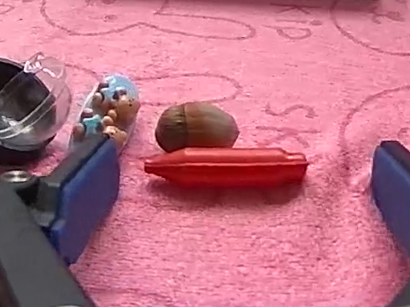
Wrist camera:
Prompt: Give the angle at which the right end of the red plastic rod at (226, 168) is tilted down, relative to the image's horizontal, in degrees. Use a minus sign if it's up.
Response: -1

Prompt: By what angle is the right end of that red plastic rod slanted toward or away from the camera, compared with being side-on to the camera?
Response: 0°

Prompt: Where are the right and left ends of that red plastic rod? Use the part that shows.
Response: (308, 165) and (144, 168)

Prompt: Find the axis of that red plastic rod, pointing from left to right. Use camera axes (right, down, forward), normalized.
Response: x=1.00, y=-0.01, z=-0.03

